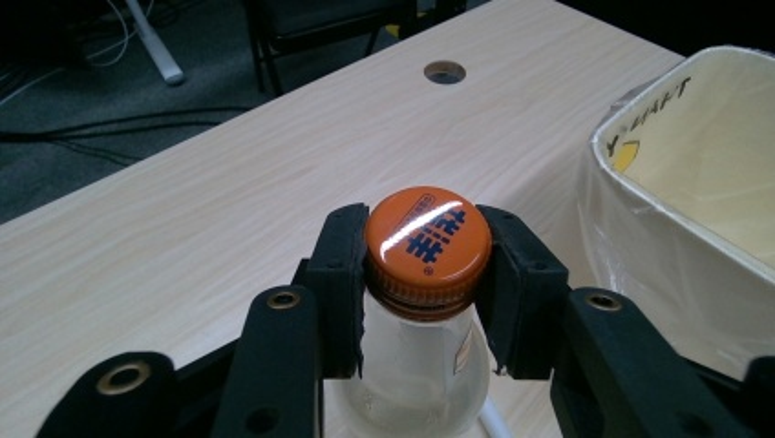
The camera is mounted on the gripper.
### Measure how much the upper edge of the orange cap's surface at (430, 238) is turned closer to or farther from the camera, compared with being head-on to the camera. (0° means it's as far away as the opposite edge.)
39° farther

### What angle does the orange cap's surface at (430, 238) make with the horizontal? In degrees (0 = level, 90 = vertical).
5°

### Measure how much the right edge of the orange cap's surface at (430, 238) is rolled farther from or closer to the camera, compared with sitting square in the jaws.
1° closer

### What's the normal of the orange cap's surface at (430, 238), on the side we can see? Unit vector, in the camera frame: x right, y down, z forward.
x=-0.02, y=-0.66, z=-0.75

